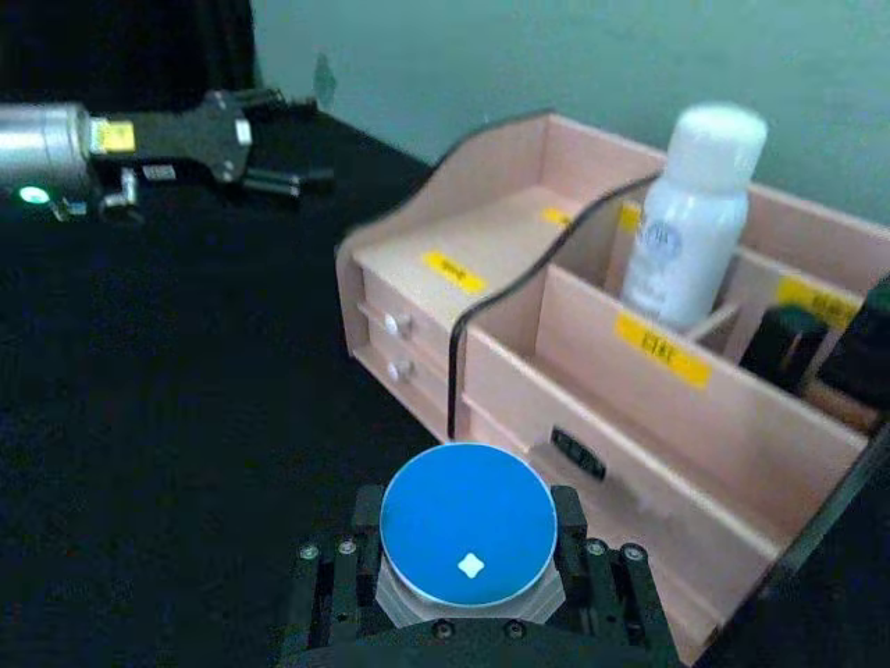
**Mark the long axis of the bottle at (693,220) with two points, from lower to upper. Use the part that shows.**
(660,325) and (729,104)

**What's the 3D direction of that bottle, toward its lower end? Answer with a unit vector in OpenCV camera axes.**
[-0.05, 0.83, 0.56]

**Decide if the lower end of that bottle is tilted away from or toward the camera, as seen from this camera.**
Away from the camera.

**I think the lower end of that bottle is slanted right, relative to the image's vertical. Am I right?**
No.

